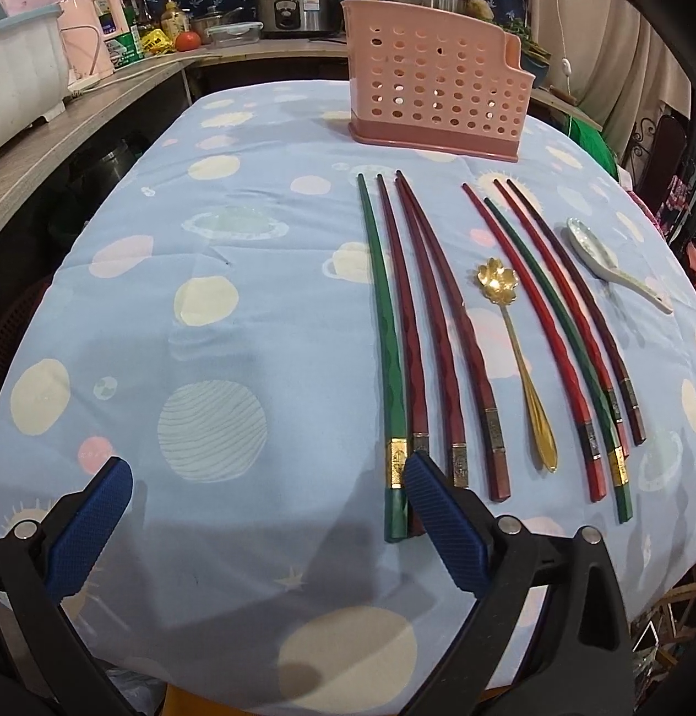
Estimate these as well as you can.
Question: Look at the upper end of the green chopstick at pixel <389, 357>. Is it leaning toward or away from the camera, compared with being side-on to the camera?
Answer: away

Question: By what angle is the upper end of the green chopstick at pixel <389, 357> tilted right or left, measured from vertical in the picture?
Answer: left by 5°

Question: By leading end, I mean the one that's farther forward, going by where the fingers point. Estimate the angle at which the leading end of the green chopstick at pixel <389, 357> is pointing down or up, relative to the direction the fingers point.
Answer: up by 44°

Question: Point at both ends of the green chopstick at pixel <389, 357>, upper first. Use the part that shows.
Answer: <360, 174> and <394, 542>

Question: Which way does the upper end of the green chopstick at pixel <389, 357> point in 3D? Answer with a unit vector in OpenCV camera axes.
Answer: x=-0.02, y=-0.86, z=0.52

